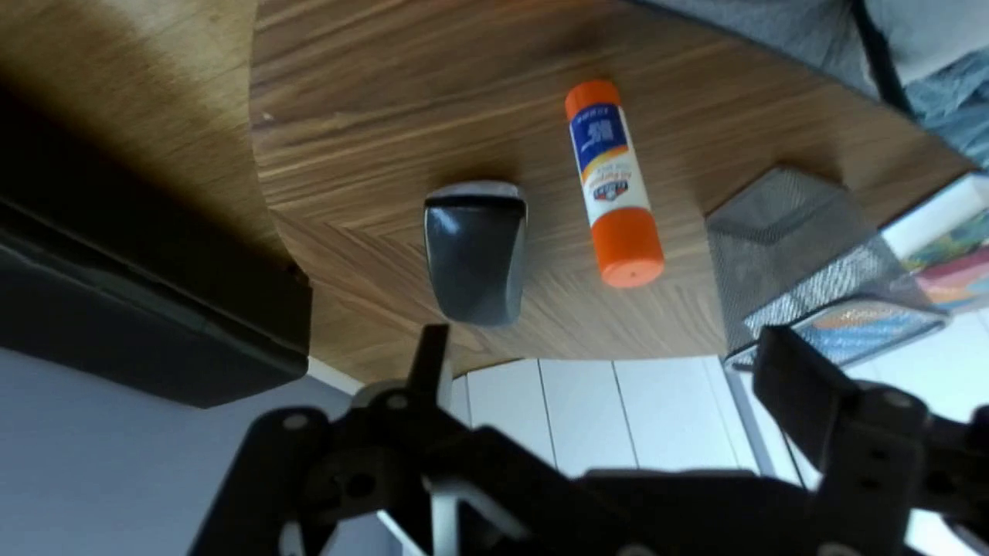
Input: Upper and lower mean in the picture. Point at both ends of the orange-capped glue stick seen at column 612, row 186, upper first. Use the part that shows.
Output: column 588, row 81 and column 636, row 286
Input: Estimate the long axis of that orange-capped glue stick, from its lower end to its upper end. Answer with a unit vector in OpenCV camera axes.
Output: (-0.10, -0.89, 0.45)
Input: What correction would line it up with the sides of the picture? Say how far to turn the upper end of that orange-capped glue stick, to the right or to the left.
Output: Turn it to the right by 13°
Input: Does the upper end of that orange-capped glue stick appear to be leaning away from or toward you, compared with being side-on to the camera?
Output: Away from me
